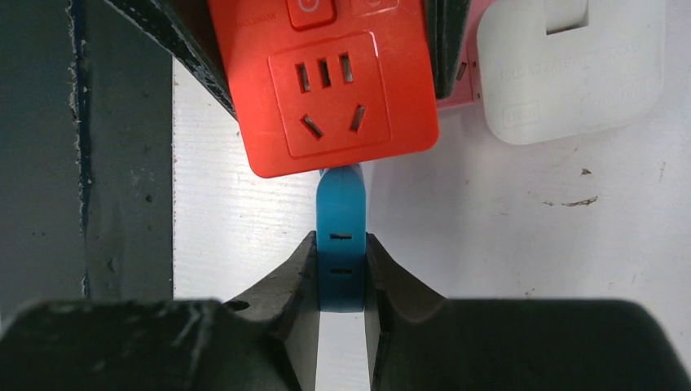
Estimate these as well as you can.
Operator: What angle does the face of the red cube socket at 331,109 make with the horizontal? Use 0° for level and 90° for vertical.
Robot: 4 degrees
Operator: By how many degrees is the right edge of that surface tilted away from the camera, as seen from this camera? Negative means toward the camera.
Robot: -7
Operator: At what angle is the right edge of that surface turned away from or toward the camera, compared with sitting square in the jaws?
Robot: 5 degrees toward
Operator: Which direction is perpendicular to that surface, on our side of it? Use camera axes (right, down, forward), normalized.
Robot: [-0.09, 0.20, -0.97]
